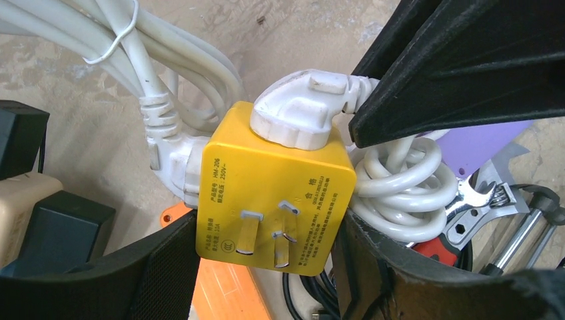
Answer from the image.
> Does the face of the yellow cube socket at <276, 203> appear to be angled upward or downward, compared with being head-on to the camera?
down
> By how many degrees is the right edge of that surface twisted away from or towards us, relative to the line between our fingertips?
towards by 1 degree
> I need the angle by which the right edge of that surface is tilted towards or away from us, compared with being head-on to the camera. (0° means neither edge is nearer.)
towards by 2 degrees
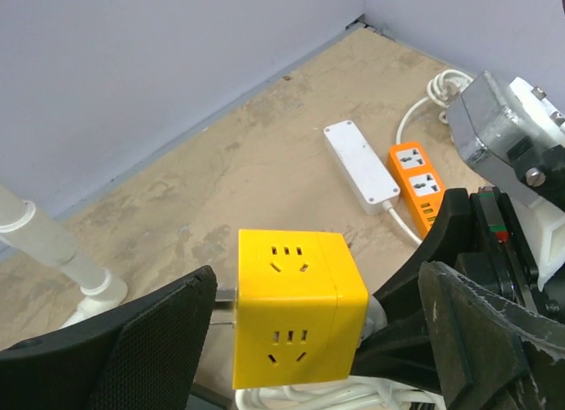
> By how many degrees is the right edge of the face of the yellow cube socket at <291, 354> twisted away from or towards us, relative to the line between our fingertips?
away by 13 degrees
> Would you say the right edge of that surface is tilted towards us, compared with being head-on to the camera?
no
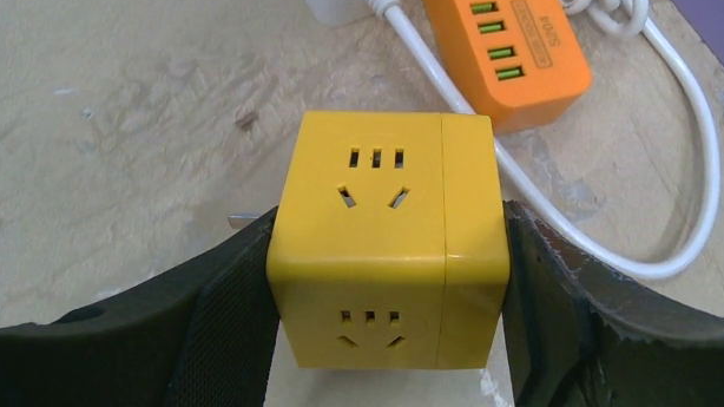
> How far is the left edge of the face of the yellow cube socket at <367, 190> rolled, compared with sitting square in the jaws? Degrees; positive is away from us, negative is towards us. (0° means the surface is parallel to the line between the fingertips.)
-3
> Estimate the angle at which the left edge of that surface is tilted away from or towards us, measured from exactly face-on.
away by 2 degrees
